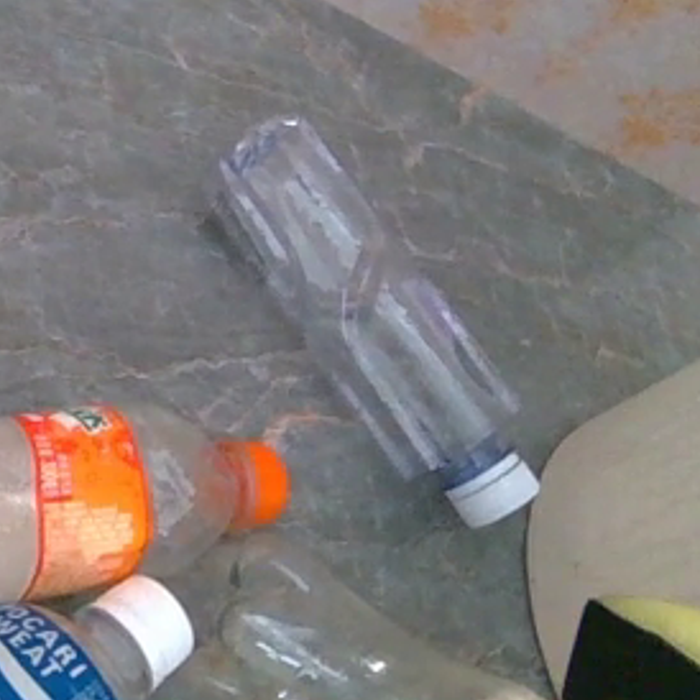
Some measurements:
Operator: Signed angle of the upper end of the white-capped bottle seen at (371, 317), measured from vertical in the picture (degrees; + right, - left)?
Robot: -35
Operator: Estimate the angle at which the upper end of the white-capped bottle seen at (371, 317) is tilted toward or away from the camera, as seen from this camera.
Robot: Away by 2°
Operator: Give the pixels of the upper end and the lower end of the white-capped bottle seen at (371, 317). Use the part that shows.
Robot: (242, 137) and (509, 513)
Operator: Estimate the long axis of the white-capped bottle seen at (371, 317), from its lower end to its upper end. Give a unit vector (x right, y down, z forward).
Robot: (-0.56, -0.83, 0.02)
